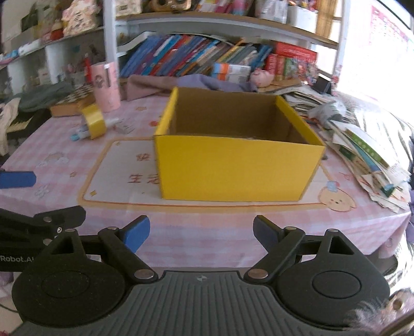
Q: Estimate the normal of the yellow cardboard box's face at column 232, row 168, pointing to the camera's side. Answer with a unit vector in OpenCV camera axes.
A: x=0.02, y=0.65, z=-0.76
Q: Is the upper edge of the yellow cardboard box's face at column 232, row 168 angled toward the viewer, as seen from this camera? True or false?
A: true
